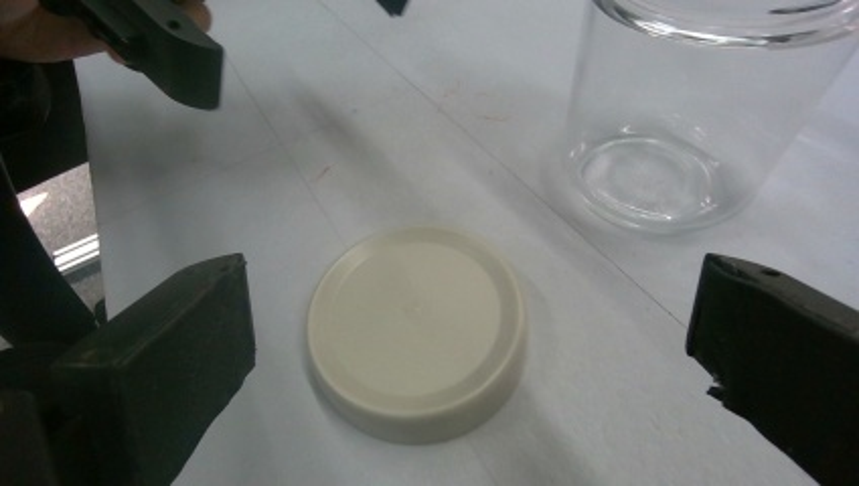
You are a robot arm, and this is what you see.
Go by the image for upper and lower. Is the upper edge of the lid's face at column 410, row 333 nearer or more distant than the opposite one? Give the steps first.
Normal (right, down, forward): [-0.09, -0.63, -0.78]
Result: More distant

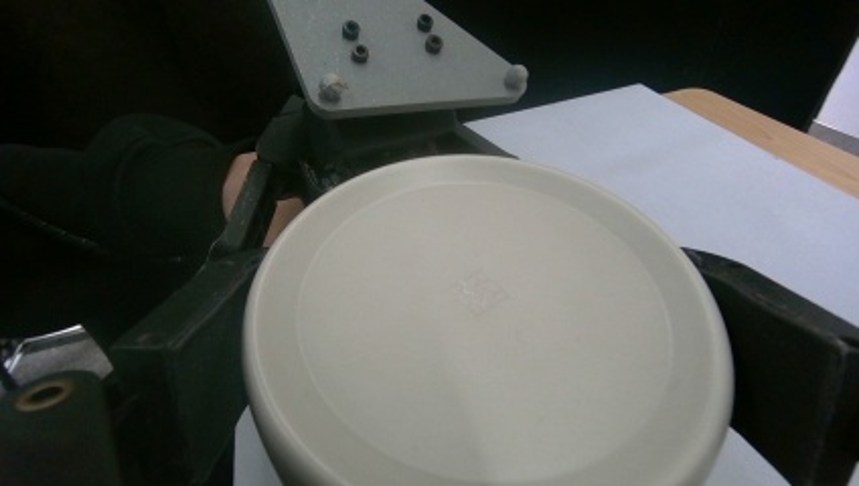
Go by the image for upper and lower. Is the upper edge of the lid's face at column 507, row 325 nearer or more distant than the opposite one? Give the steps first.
Normal (right, down, forward): [0.03, -0.65, -0.76]
Result: More distant

